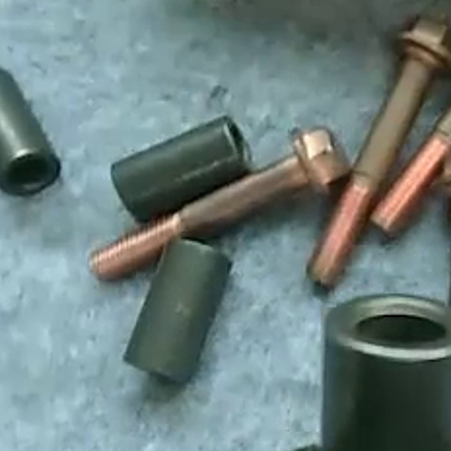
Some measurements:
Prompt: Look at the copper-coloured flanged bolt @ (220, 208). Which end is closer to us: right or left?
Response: right

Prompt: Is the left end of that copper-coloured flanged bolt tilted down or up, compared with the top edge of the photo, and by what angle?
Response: down by 26°

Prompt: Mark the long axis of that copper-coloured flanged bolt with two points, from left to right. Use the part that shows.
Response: (92, 270) and (341, 149)

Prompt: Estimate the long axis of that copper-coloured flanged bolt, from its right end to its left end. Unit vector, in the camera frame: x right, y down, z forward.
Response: [-0.85, 0.43, 0.31]

